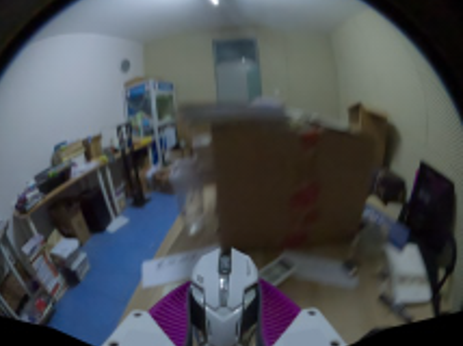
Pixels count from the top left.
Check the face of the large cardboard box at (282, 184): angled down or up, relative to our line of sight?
down
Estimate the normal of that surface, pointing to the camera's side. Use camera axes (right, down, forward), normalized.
[0.02, 0.31, -0.95]
